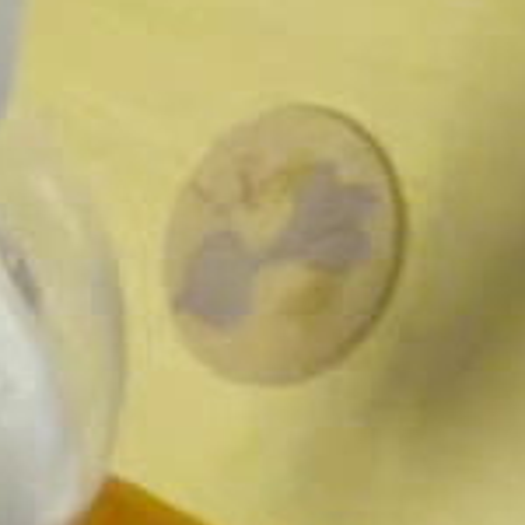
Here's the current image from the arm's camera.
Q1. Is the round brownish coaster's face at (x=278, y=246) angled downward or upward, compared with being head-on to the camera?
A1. Up.

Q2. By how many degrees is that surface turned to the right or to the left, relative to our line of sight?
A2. Left by 40°.

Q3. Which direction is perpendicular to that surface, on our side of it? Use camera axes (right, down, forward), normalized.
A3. x=-0.65, y=-0.10, z=-0.76

